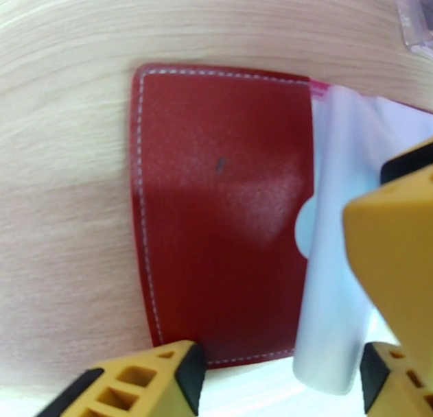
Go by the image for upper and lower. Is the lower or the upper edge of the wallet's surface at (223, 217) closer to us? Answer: Upper.
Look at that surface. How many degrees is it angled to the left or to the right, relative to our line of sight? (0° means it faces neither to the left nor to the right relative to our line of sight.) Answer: 10 degrees right.
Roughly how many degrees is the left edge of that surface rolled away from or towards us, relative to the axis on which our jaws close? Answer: 20 degrees towards.
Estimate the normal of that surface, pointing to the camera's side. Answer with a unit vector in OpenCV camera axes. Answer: x=0.15, y=0.11, z=-0.98
